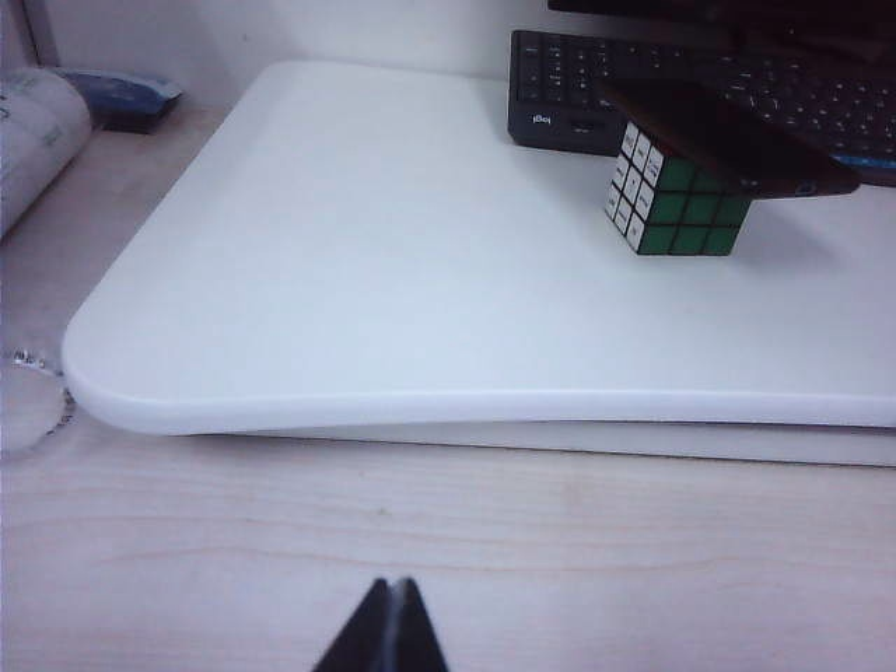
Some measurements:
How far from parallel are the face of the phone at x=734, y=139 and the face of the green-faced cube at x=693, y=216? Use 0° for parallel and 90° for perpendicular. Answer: 88°
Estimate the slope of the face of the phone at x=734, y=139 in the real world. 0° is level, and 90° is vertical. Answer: 1°
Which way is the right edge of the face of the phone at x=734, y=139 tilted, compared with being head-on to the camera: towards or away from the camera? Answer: Away
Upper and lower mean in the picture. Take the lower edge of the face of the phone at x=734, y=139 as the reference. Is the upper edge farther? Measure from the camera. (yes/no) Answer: Yes
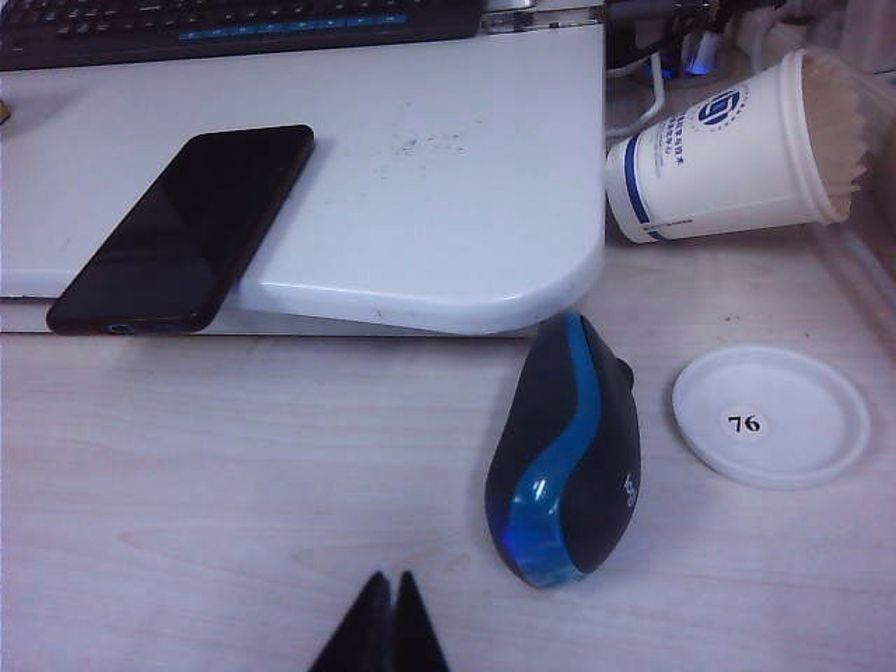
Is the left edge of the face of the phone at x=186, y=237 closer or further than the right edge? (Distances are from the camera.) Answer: Further
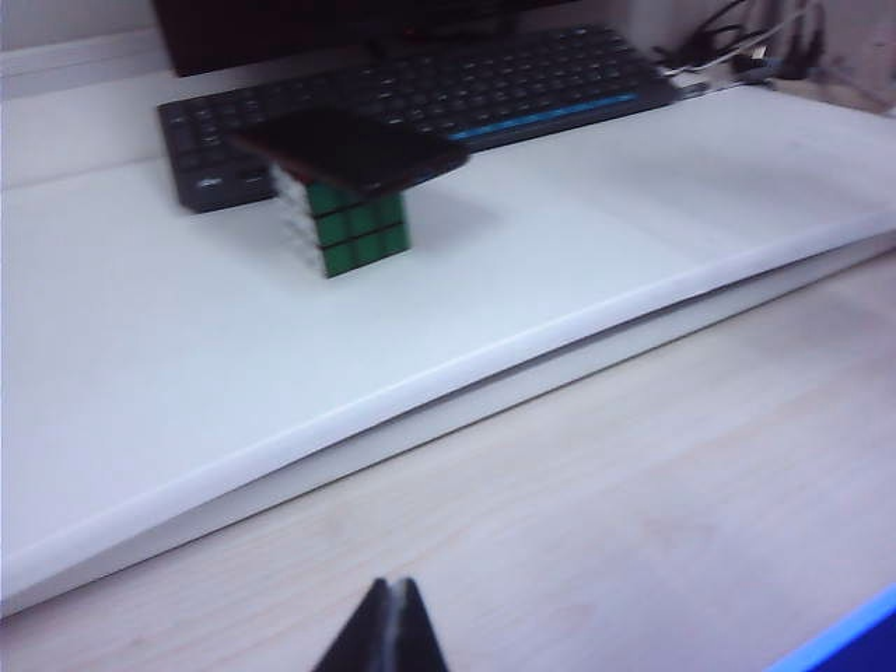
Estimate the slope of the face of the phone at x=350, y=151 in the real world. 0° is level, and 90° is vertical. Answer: 1°
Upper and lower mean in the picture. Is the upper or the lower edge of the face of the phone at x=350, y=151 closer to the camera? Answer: Lower
